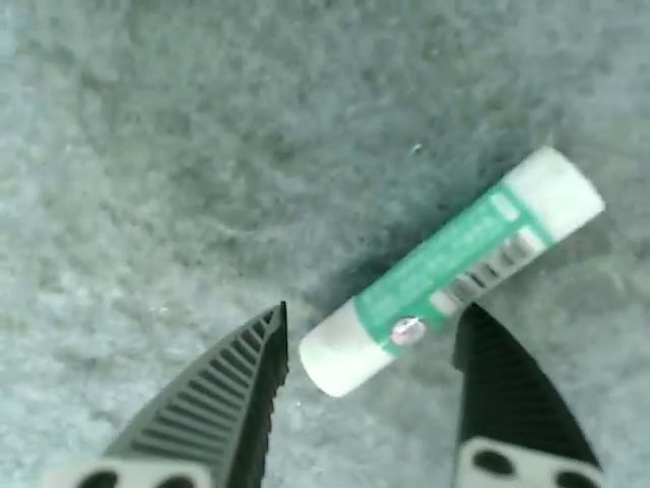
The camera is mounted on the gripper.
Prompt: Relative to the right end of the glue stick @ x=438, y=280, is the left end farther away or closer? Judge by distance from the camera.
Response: farther away

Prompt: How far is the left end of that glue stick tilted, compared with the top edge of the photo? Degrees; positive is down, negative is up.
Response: 38

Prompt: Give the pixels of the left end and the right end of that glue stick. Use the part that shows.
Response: x=311, y=378 and x=580, y=172

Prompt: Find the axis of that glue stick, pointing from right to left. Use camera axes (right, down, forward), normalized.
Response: (-0.72, 0.63, 0.29)

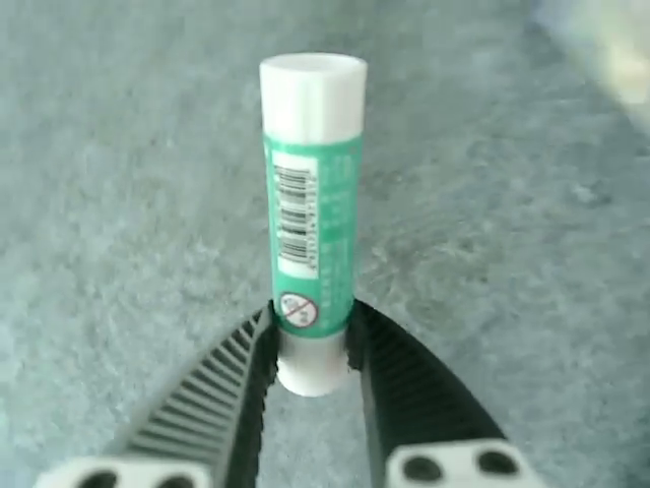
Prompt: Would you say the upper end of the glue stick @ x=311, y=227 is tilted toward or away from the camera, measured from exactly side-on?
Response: toward

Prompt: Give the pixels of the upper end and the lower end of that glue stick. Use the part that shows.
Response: x=313, y=53 and x=309, y=396

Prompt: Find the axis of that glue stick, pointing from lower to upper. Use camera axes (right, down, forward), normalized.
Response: (0.02, -0.90, -0.43)

